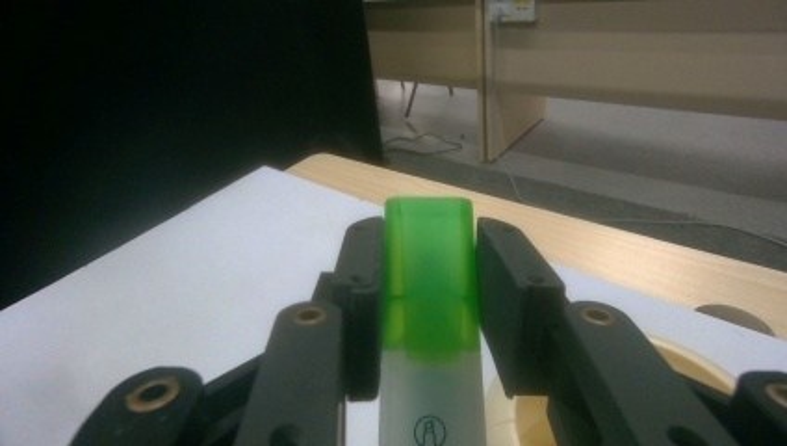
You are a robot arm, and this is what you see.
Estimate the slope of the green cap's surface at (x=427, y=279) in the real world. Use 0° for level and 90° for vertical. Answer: 35 degrees.
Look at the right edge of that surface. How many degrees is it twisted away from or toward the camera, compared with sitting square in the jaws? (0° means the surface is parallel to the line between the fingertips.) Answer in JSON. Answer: {"direction": "toward", "degrees": 1}
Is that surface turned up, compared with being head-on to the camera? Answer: Yes.
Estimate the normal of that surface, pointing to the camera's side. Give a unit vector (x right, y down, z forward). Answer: [0.00, -0.30, -0.95]
